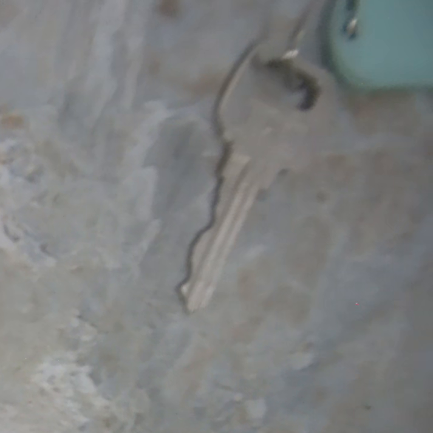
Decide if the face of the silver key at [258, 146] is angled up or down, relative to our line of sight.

Up.

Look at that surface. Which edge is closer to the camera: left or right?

The left edge.

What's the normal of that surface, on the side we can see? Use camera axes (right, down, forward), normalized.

(0.72, -0.08, -0.69)

